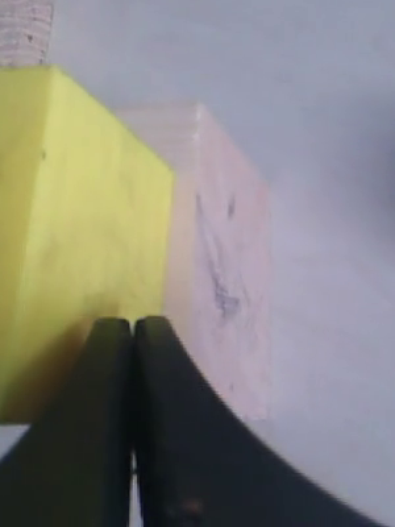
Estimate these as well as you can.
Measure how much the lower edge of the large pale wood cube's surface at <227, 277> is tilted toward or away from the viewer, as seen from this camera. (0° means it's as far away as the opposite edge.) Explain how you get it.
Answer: Normal (right, down, forward): (0.94, -0.02, -0.34)
Result: 2° toward
